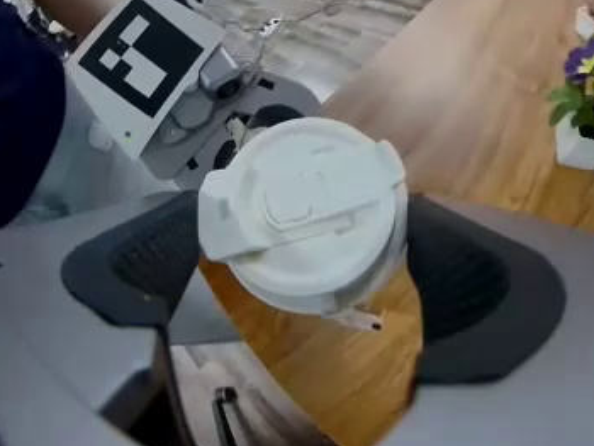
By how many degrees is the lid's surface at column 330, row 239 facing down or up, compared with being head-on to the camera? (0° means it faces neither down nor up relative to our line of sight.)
0 degrees
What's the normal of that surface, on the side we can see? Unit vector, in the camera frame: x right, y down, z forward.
(-0.15, -0.07, -0.99)
